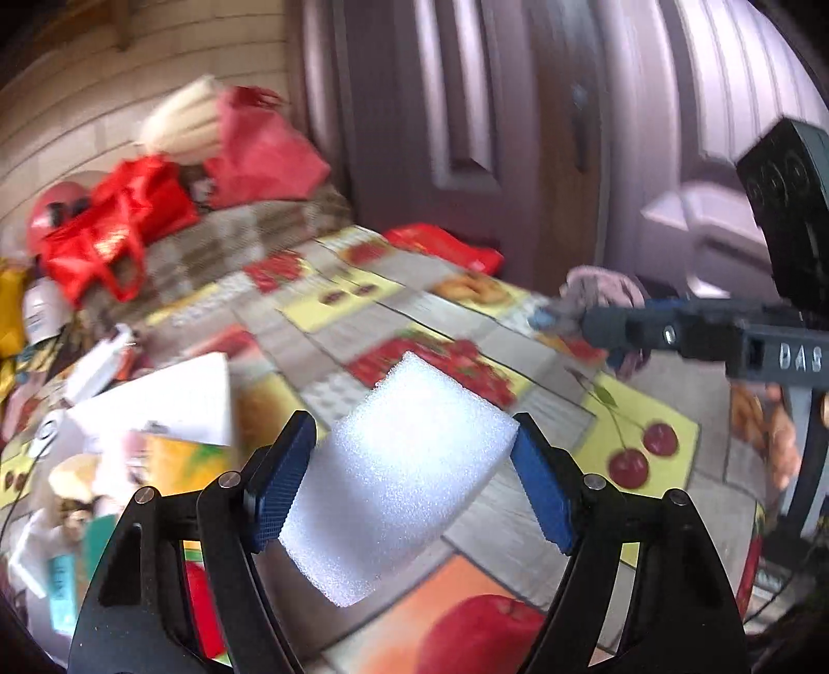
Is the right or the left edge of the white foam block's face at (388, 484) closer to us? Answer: right
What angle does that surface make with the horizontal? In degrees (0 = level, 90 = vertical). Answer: 17°
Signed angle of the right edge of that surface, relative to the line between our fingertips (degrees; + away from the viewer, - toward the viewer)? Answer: -8
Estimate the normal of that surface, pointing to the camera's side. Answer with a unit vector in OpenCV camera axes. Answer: x=-0.12, y=-0.61, z=-0.78
